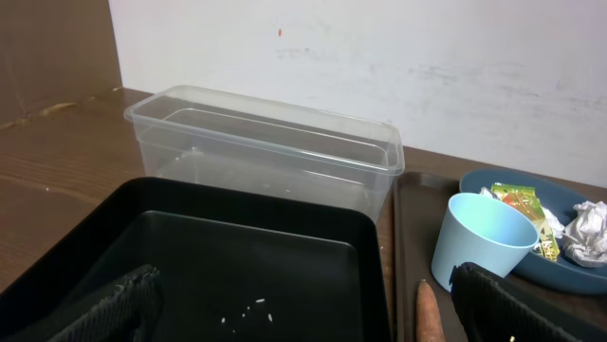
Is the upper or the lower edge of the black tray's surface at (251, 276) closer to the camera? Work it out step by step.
Normal (right, down, forward): (0.12, -0.85, -0.51)
Result: The lower edge.
